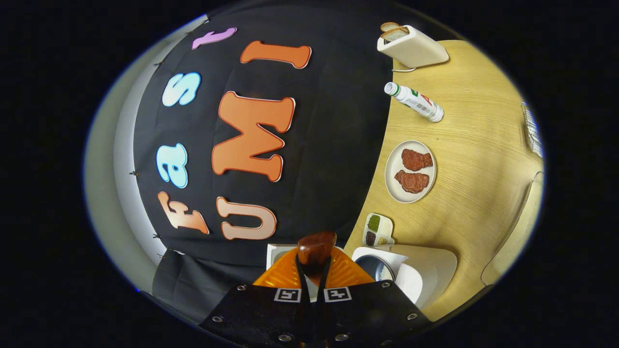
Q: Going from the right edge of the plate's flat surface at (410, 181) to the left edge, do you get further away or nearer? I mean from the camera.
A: Further away
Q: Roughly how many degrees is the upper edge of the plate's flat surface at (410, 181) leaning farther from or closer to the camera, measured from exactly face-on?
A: 6 degrees farther
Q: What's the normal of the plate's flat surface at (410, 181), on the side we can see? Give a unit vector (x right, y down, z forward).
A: x=-0.97, y=-0.10, z=-0.21
